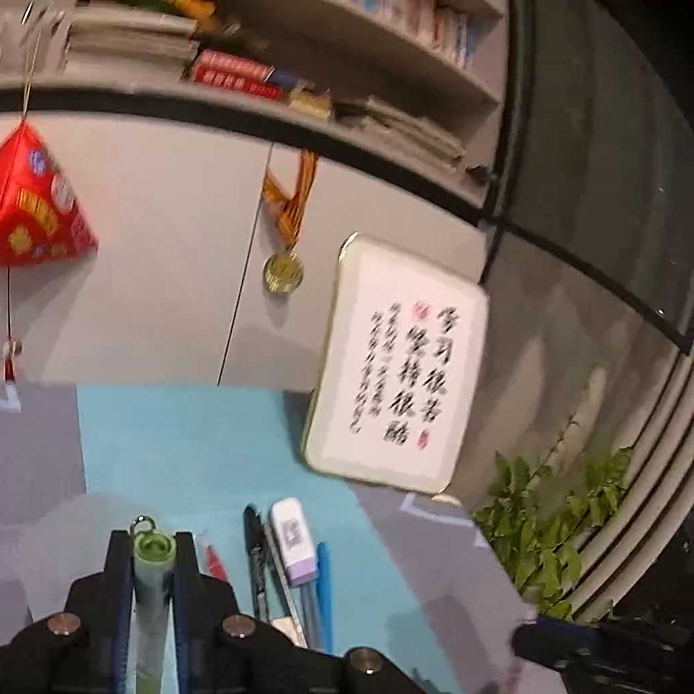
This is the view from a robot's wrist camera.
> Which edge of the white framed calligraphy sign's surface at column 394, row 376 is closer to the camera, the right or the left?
Left
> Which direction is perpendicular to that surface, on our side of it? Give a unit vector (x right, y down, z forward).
[0.37, 0.00, -0.93]
